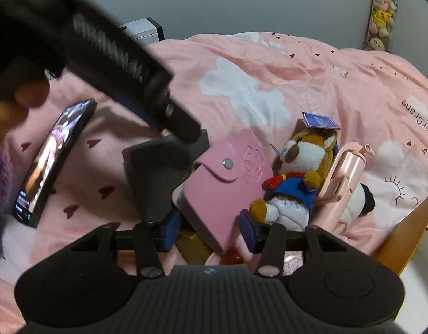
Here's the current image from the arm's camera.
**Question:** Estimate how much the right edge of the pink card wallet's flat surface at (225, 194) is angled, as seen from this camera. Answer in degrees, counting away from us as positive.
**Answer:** 43

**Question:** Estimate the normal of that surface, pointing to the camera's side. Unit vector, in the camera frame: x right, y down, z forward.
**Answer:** (0.63, -0.20, -0.75)

